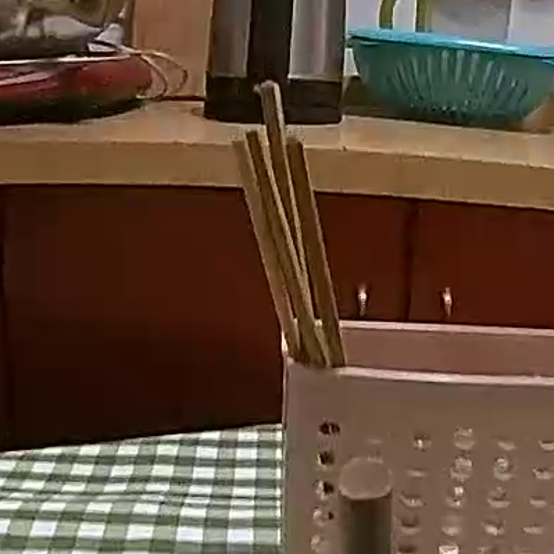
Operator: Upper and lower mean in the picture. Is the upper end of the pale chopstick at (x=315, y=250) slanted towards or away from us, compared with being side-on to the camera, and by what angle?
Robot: 30° towards.
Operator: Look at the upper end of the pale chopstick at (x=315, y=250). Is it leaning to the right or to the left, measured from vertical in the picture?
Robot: Left.
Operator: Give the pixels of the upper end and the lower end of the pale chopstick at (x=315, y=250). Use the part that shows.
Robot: (x=291, y=135) and (x=339, y=366)
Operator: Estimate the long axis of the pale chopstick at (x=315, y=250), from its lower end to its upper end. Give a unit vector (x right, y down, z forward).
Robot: (-0.21, -0.84, -0.50)
